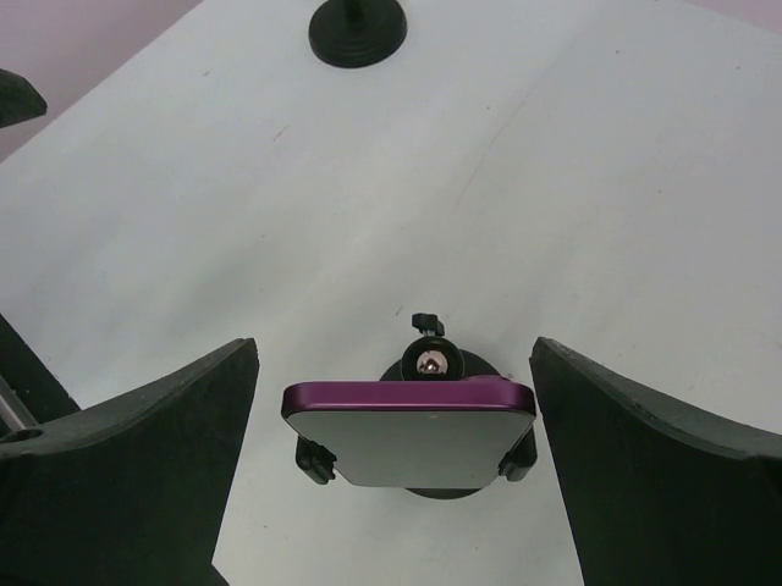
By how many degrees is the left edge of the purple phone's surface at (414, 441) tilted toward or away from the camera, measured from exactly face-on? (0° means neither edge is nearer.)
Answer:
Away by 1°
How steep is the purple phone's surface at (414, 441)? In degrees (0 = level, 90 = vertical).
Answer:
83°
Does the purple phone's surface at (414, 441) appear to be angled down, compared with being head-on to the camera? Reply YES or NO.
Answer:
YES
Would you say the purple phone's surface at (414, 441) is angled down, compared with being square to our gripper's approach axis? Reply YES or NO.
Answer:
YES
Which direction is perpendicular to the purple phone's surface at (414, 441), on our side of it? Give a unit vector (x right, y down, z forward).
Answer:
(-0.02, 0.86, -0.50)
